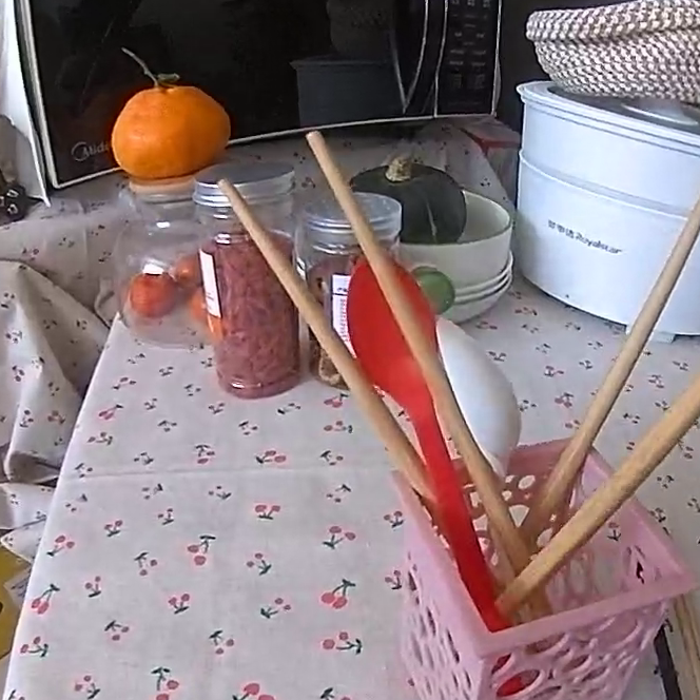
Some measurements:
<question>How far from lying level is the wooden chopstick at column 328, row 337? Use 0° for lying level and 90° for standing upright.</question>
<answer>49 deg</answer>
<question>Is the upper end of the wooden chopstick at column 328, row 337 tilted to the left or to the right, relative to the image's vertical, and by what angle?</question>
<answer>33 deg left</answer>
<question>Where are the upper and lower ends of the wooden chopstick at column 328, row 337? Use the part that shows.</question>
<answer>column 221, row 180 and column 431, row 499</answer>
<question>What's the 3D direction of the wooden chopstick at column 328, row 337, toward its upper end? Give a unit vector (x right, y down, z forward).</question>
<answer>(-0.54, -0.84, -0.02)</answer>
